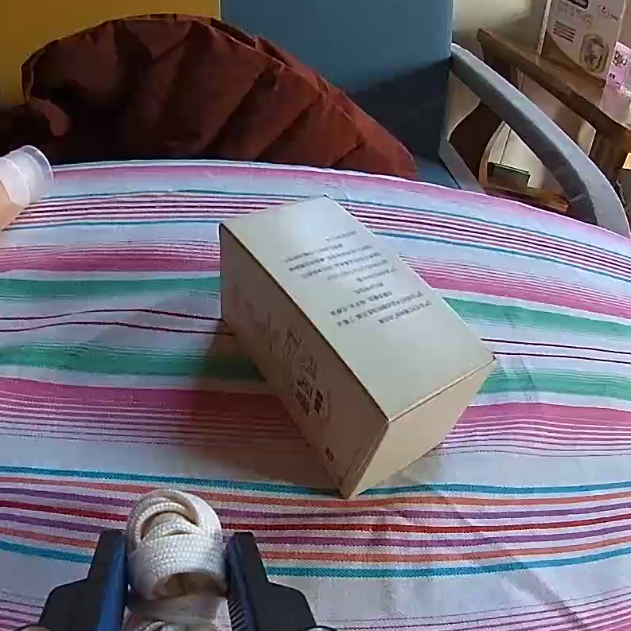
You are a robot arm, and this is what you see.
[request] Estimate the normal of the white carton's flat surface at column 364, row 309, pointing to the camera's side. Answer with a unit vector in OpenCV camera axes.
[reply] x=0.16, y=-0.70, z=-0.70
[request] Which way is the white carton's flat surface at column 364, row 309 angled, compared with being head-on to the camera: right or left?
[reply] right
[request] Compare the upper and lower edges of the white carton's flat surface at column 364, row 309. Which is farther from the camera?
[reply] the upper edge
